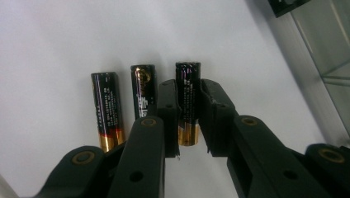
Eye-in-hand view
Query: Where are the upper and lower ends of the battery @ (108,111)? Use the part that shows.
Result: (103,72) and (114,150)
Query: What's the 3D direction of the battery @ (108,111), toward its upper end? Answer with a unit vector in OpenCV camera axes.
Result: x=-0.05, y=-0.98, z=-0.20
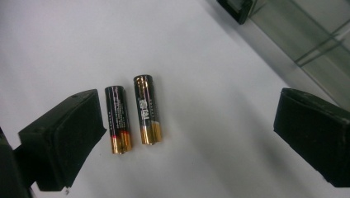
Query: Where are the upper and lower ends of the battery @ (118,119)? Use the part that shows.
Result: (113,86) and (123,153)
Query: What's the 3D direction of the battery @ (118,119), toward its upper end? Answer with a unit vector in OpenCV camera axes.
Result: x=-0.17, y=-0.98, z=0.10
